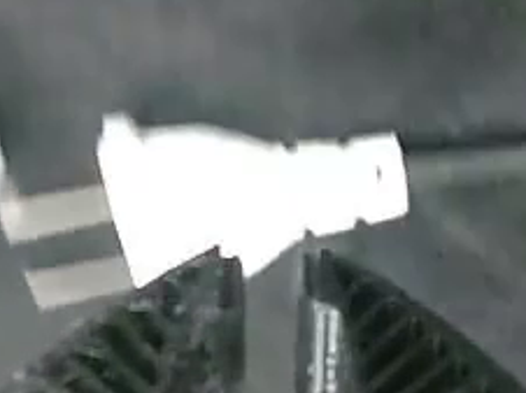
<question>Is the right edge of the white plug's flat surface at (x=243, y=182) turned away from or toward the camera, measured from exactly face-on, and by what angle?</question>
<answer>toward the camera by 3 degrees</answer>
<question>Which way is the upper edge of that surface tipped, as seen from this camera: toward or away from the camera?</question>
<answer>toward the camera</answer>
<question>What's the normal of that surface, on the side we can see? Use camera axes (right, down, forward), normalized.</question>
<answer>x=-0.03, y=0.58, z=-0.81</answer>
